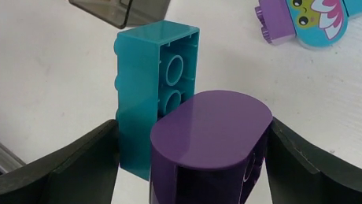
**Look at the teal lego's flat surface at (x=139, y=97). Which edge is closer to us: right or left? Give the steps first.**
Normal (right, down, forward): (-0.45, 0.40, -0.80)
Result: Right.

